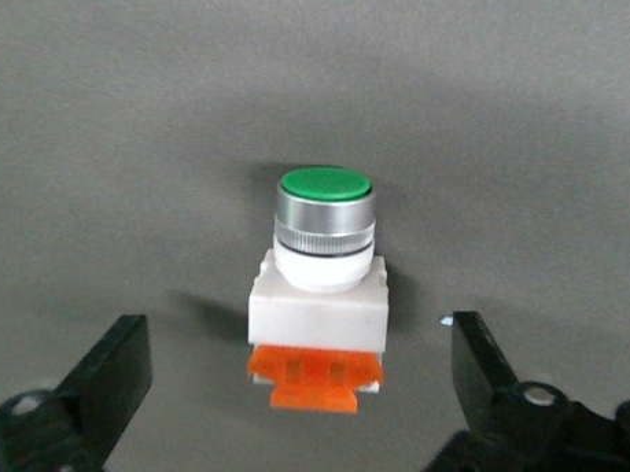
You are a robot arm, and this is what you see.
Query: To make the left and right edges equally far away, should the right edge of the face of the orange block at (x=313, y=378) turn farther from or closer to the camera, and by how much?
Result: turn it farther from the camera by 6°
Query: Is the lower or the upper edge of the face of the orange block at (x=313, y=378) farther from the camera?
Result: lower
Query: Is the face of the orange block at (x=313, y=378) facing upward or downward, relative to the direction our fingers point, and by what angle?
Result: down by 2°
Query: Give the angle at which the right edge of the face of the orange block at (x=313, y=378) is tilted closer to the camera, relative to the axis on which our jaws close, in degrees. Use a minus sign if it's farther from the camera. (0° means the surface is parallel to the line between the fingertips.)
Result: 3
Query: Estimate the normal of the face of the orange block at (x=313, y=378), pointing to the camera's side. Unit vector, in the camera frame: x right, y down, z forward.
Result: [-0.09, 0.28, -0.96]
